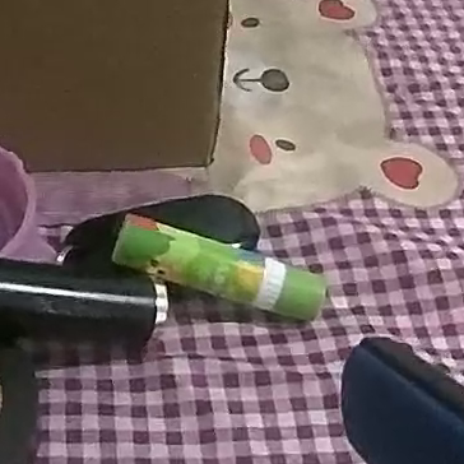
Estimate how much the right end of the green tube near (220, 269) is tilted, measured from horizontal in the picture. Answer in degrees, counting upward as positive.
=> -19
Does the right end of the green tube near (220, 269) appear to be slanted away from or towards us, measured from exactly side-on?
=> Away.
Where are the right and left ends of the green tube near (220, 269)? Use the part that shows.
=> (322, 304) and (118, 234)
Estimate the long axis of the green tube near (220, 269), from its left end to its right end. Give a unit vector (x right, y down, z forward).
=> (0.93, 0.32, 0.18)
